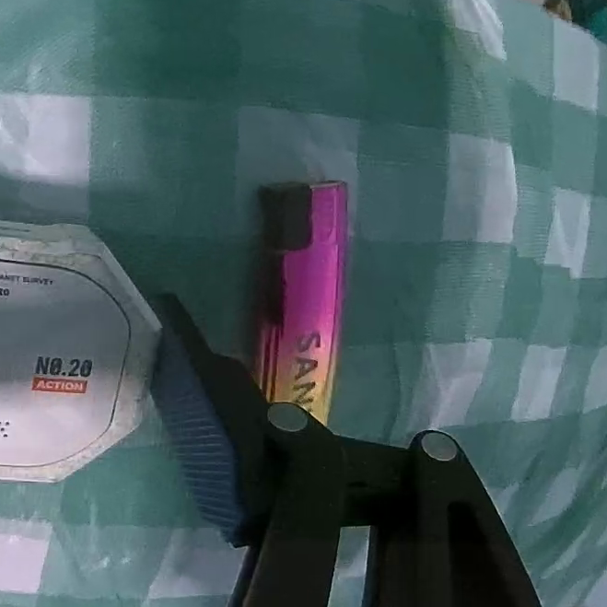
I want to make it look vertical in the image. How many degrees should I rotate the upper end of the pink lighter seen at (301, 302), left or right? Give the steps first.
Ends: upper (306, 183); lower (287, 421)
Result: Turn it 5 degrees left
